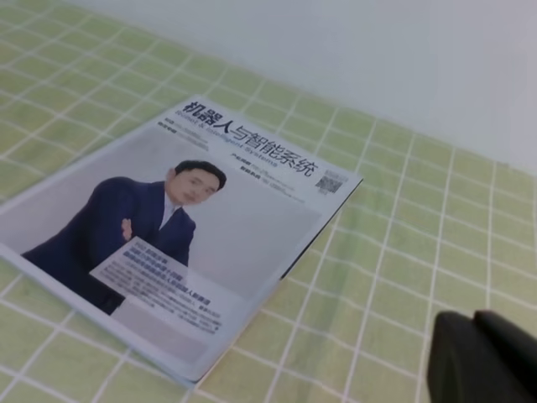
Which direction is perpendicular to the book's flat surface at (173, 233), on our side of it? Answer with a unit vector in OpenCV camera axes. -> [0.22, -0.71, -0.67]
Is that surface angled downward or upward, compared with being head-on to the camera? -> up
